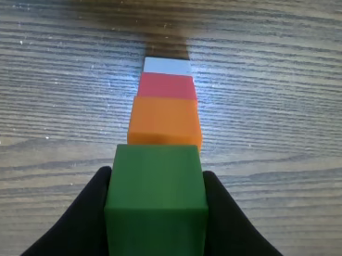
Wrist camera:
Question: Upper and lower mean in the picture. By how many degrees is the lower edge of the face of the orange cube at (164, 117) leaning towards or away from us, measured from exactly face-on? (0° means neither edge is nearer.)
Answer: Towards by 53°

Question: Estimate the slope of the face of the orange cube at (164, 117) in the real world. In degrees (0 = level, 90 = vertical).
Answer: 84°

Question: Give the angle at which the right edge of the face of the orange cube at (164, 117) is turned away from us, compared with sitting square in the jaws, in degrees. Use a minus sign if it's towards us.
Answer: 2

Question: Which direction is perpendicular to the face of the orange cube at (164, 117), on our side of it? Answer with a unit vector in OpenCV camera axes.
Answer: (0.08, -0.78, -0.62)

